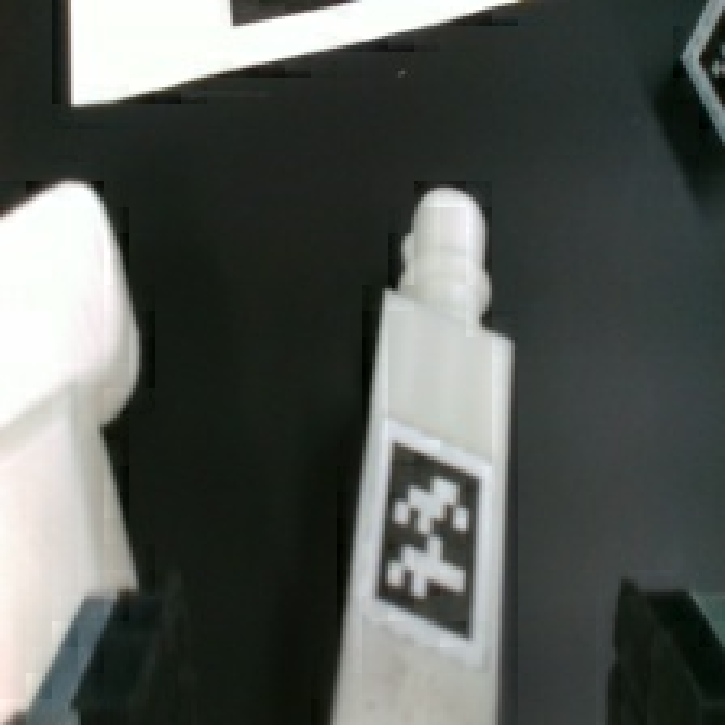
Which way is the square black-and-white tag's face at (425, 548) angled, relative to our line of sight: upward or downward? Up
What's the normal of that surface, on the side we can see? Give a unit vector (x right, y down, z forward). x=0.06, y=-0.45, z=-0.89
